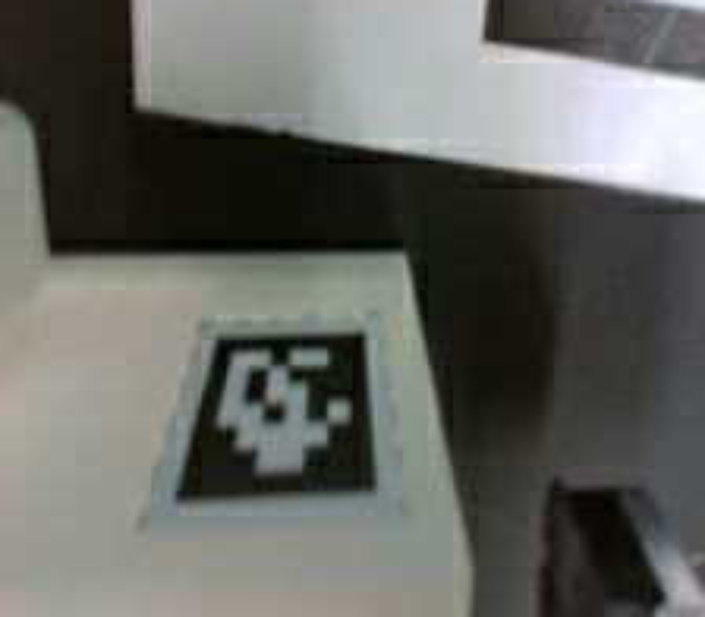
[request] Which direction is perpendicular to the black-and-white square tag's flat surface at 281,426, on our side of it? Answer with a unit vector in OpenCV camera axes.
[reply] [0.01, -0.90, -0.43]
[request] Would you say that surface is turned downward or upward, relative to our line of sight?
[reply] Up.
